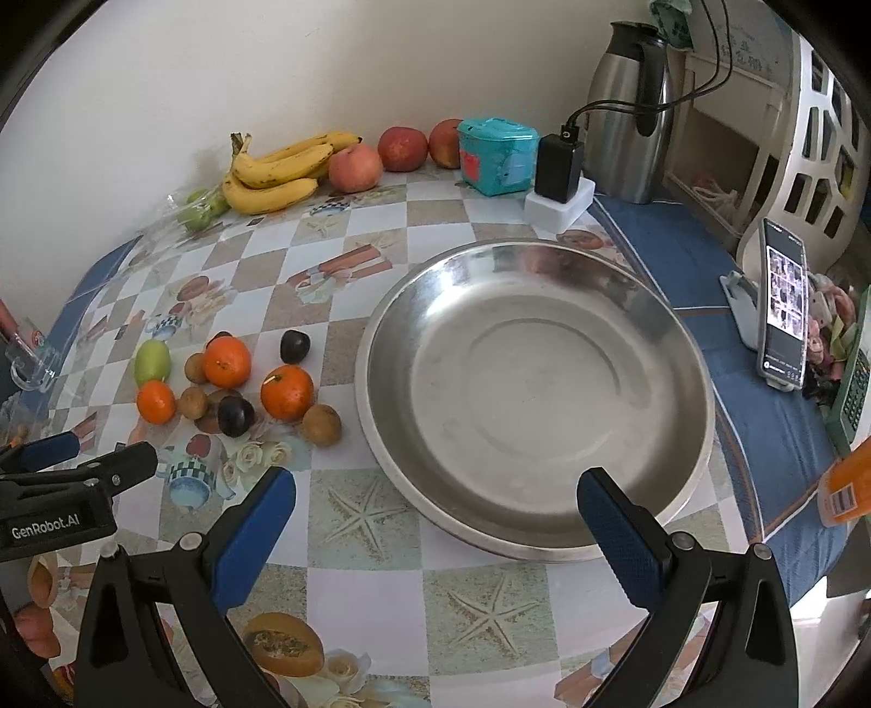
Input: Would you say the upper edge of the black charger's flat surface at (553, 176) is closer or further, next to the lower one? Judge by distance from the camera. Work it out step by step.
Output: Normal (right, down, forward): x=-0.57, y=0.69, z=-0.44
Result: Closer.
